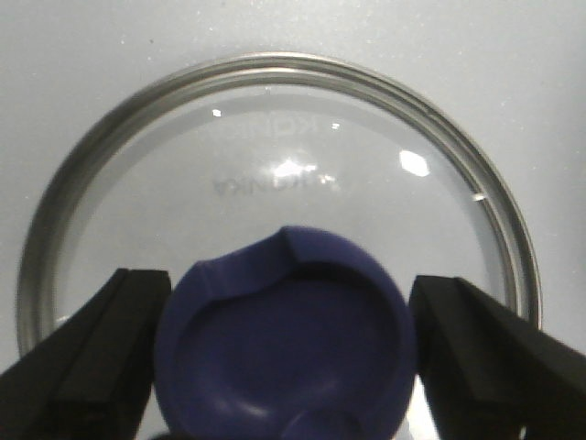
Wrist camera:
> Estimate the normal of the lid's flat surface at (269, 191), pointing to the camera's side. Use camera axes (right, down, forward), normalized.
(0.02, 0.02, -1.00)
